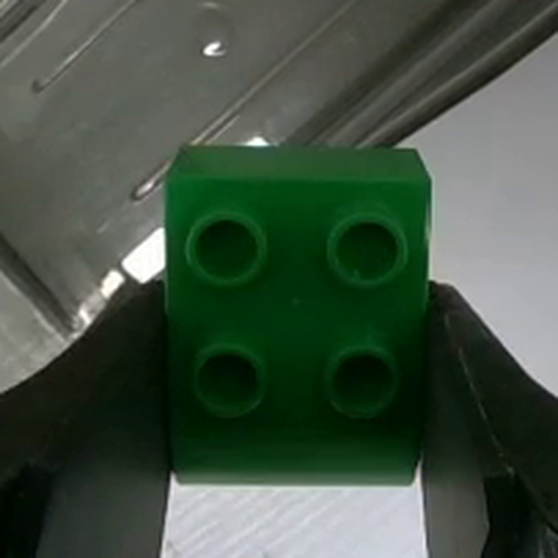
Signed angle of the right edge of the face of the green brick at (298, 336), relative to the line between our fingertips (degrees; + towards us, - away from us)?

-2

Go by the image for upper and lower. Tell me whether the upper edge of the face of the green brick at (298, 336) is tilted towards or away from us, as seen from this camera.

towards

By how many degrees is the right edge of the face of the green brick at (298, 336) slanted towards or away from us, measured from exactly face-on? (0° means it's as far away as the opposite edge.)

0°

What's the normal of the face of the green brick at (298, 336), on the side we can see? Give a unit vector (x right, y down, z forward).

[-0.03, 0.28, -0.96]

